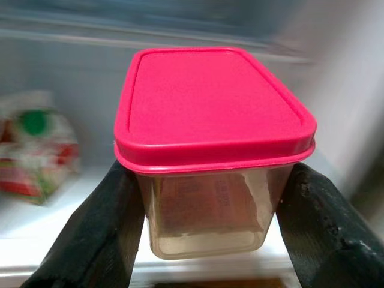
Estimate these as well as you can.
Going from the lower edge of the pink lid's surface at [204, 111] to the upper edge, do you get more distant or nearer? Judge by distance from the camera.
More distant.
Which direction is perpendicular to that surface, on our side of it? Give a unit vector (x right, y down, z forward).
(-0.01, -0.80, -0.59)
